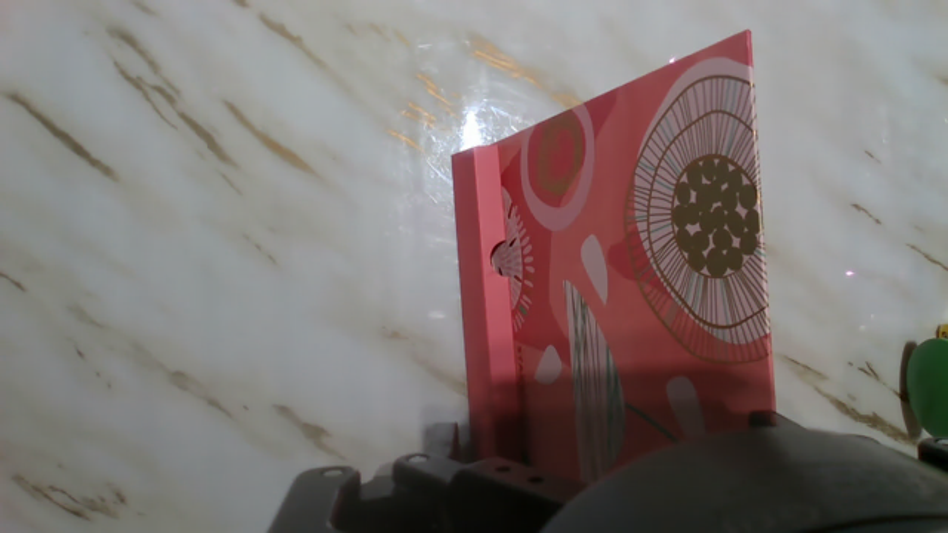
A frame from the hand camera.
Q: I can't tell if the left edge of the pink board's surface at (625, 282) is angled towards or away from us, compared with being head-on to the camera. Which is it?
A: Away.
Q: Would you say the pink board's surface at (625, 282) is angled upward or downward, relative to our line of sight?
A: Down.
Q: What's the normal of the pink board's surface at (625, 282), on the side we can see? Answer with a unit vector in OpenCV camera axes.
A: x=-0.92, y=0.08, z=-0.39
